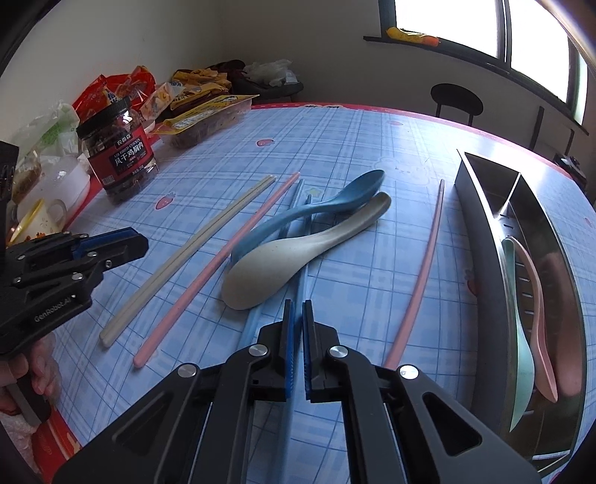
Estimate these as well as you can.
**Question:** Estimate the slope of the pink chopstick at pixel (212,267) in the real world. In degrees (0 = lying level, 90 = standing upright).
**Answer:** 1 degree

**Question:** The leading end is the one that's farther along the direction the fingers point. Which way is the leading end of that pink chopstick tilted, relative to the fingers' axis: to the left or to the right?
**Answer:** right

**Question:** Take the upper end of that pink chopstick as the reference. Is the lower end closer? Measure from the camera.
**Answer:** yep

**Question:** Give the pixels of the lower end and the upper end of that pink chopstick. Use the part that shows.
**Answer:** (135,366) and (299,173)

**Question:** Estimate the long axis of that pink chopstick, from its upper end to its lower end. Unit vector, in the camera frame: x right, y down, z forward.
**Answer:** (-0.48, 0.68, -0.55)

